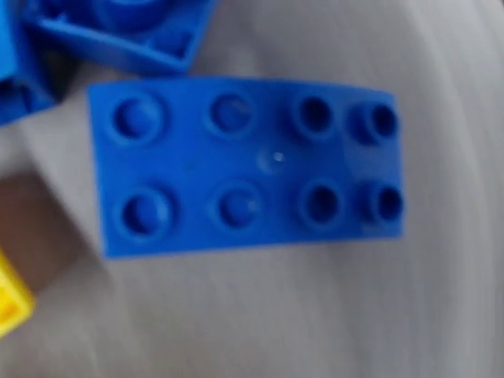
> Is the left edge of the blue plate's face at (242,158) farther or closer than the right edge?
Closer
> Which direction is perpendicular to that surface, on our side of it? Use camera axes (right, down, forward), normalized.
(0.29, 0.08, -0.95)
